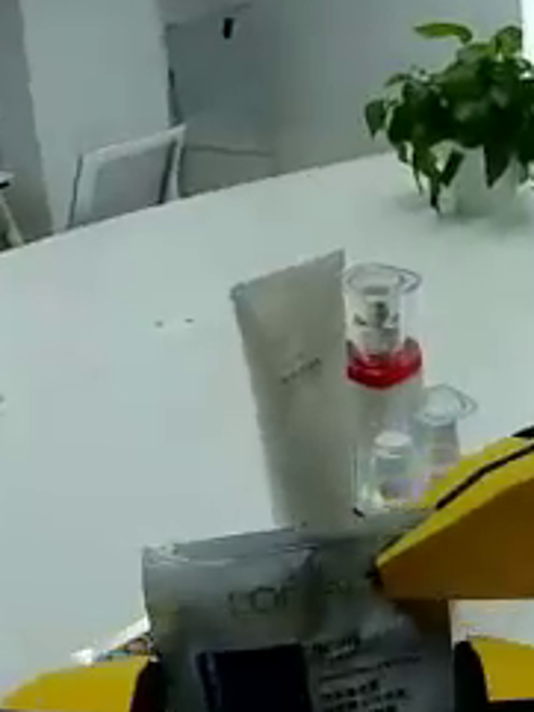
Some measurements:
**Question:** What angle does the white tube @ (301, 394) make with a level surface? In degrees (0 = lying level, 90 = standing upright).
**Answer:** 86 degrees.

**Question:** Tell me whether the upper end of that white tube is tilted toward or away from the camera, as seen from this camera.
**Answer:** Toward.

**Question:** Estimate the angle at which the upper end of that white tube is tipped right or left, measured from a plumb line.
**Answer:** 3 degrees left.

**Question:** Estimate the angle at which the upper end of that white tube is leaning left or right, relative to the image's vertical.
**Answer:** 8 degrees left.

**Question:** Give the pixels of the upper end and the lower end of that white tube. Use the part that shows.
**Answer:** (282, 259) and (320, 529)

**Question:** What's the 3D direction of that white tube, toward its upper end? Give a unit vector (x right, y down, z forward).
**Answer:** (-0.15, -0.90, -0.41)

